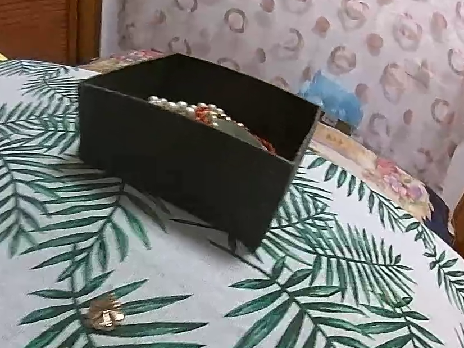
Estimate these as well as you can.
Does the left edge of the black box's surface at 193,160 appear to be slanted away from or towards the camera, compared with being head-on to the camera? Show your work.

Normal (right, down, forward): [-0.36, 0.42, -0.84]
Result: Away from the camera

